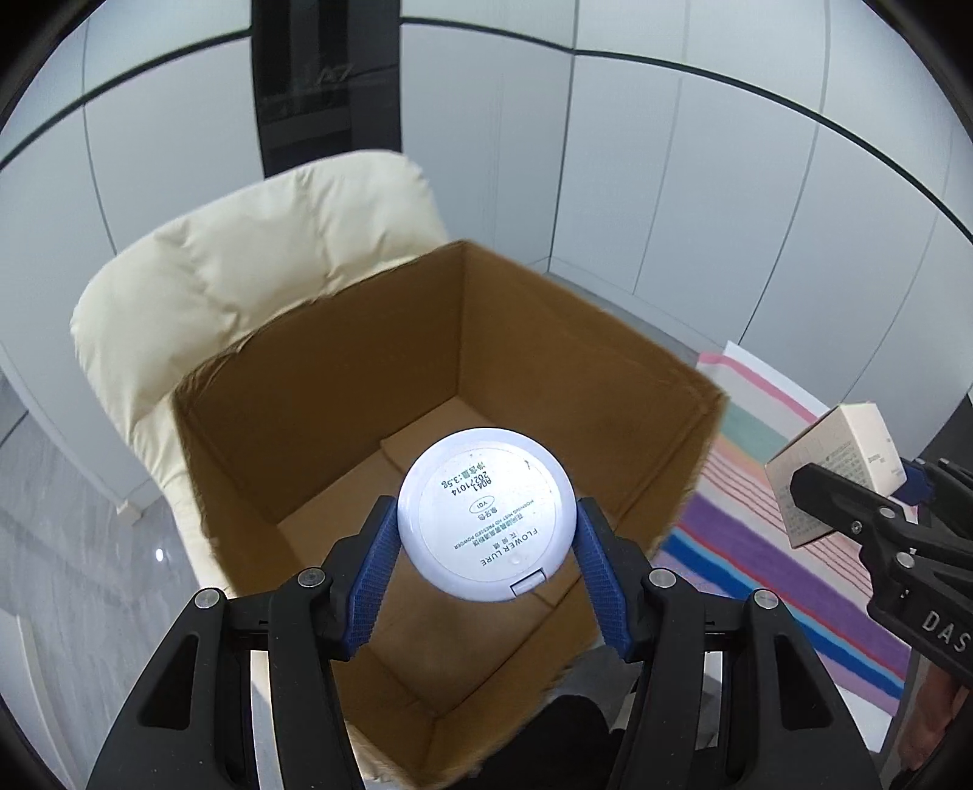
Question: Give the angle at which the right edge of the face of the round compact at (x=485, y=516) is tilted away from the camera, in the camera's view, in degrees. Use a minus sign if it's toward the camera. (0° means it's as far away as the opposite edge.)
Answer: 3

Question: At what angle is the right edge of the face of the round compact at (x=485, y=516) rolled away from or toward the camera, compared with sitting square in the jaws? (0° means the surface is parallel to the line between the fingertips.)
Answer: 2° away from the camera

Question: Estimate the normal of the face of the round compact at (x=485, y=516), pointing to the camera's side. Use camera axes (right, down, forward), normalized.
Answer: (0.06, -0.43, -0.90)

